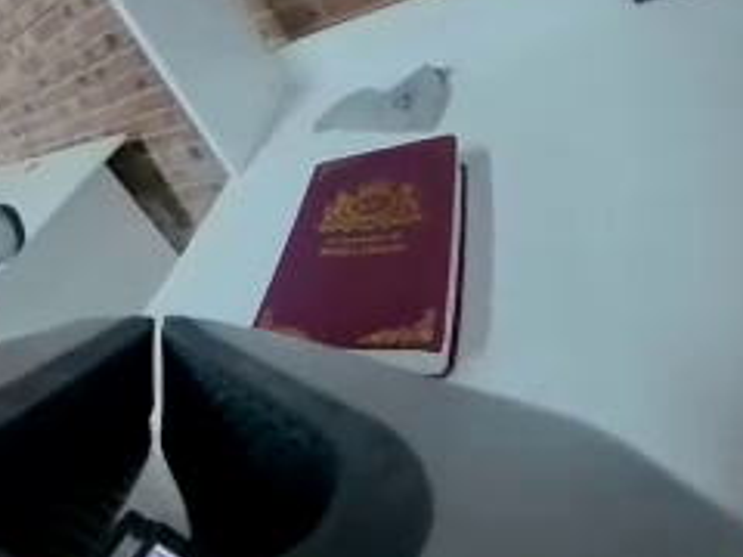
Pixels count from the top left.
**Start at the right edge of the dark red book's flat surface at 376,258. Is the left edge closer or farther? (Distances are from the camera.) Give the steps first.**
Normal (right, down, forward): (-0.35, -0.59, -0.73)
Result: farther

